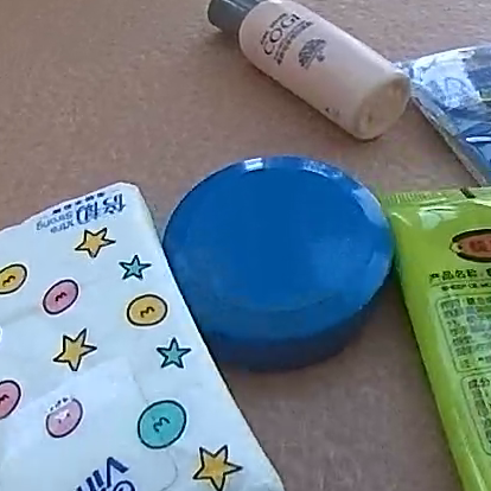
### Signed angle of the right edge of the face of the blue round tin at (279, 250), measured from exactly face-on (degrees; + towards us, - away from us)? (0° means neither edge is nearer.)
-4

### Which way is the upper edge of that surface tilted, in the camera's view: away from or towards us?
Away

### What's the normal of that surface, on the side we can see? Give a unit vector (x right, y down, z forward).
[0.01, -0.62, -0.79]

